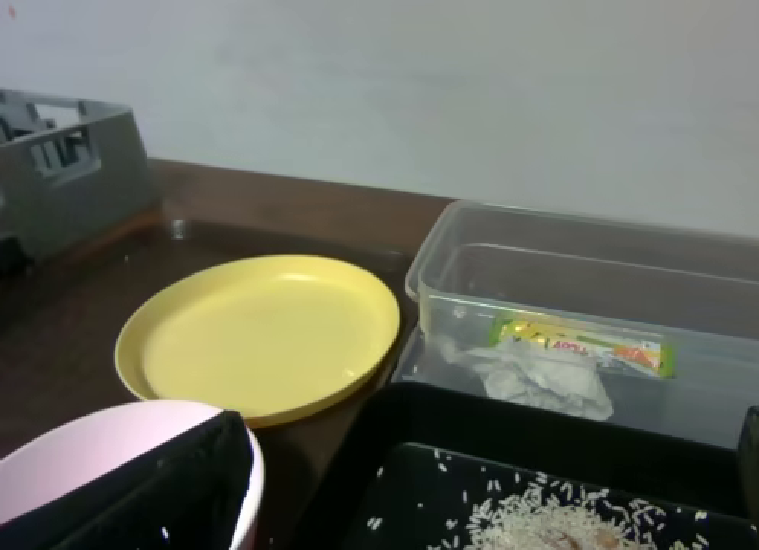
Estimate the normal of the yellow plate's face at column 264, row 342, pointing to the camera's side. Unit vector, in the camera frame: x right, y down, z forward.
(-0.04, -0.84, -0.54)

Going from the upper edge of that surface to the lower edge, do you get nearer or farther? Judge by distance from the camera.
Nearer.

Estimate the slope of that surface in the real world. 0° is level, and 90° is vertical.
1°.

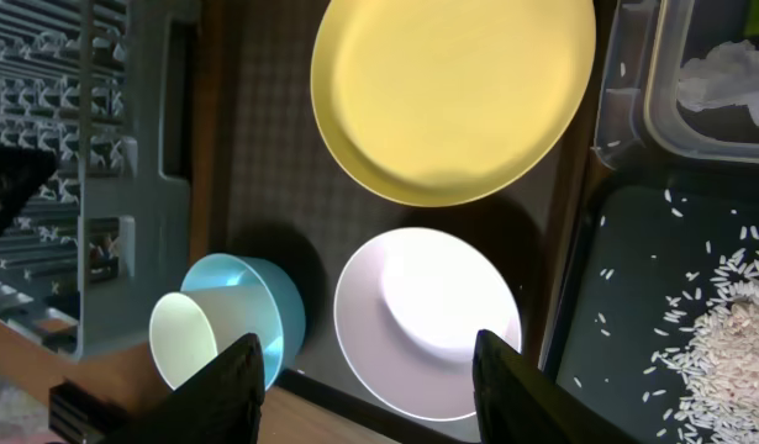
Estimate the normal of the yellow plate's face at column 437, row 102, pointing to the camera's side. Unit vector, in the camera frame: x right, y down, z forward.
(-0.45, 0.07, -0.89)

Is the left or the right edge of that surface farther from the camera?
Left.

